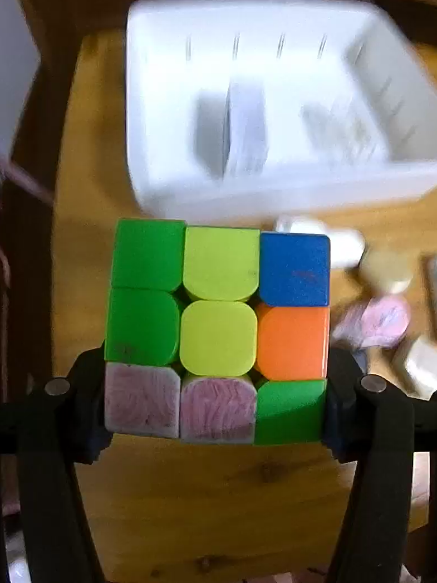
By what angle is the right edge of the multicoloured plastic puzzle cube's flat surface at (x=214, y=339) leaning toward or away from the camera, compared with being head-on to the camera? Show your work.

Normal (right, down, forward): [0.05, -0.05, -1.00]
Result: away by 2°

